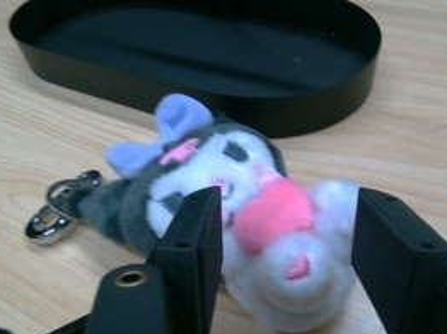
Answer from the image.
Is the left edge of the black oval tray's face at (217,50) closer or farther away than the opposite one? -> Farther away
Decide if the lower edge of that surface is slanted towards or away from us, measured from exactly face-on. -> Towards
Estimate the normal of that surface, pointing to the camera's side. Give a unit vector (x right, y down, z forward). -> [-0.12, -0.72, -0.69]
